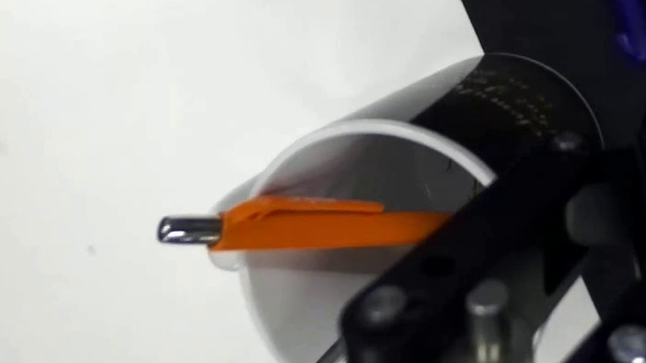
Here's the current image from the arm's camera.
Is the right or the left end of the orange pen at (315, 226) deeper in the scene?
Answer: The right end
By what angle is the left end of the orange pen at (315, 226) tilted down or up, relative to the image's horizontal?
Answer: 0 deg
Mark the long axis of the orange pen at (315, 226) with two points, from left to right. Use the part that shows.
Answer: (158, 225) and (449, 227)
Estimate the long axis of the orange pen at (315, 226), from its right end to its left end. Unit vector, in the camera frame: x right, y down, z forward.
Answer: (-0.89, -0.10, -0.45)
